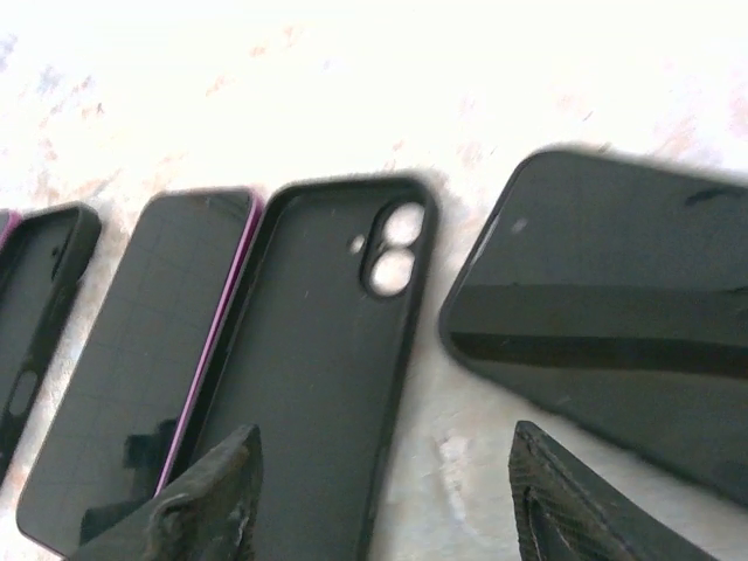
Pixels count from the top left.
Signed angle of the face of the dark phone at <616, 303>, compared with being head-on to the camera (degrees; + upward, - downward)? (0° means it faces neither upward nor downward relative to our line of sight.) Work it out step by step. Normal (right, down, forward): [-0.38, -0.39, -0.84]
Result: 20
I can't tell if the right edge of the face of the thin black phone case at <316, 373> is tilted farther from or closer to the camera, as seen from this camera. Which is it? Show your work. Normal (right, down, forward): [-0.40, -0.40, -0.83]
Result: closer
